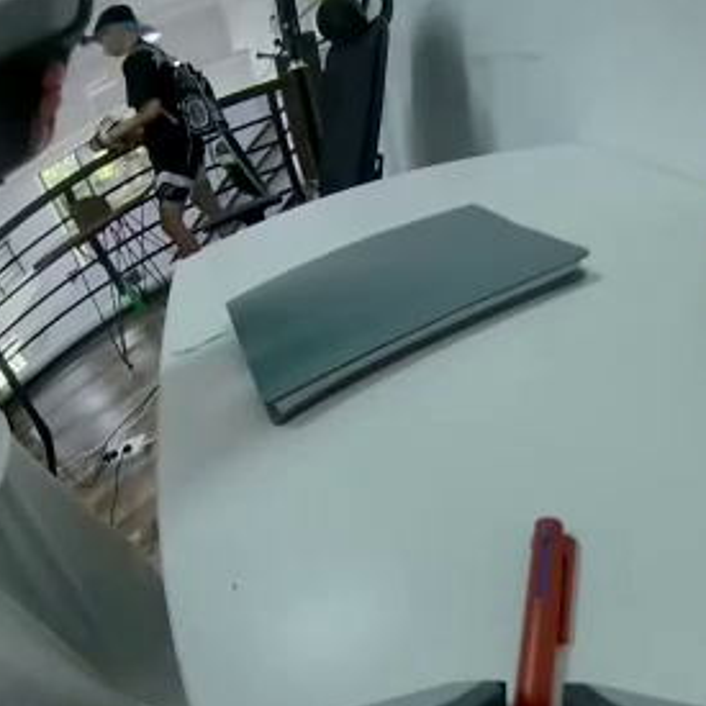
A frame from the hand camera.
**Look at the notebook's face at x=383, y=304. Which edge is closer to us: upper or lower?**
the lower edge

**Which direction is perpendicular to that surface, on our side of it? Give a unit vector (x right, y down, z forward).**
(-0.31, -0.77, -0.55)

